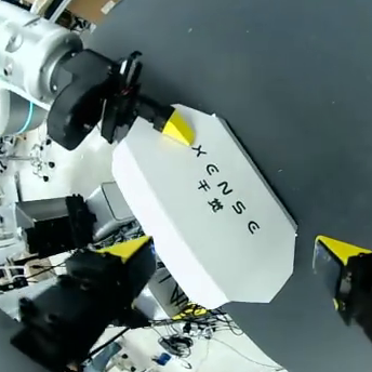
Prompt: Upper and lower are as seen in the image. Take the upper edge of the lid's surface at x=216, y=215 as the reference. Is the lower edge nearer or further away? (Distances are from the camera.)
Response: nearer

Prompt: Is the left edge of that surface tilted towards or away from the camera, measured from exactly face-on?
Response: towards

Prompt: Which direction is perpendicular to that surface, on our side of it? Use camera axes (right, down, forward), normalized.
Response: [0.39, -0.45, -0.80]

